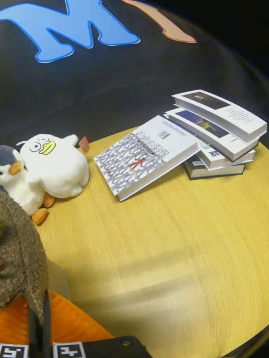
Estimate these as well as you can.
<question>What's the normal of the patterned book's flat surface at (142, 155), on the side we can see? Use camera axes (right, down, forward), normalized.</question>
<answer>x=-0.40, y=-0.56, z=-0.72</answer>
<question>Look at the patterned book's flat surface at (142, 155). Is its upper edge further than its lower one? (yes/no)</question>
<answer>Yes</answer>
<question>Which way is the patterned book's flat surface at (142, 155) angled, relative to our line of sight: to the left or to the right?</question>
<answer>Left</answer>
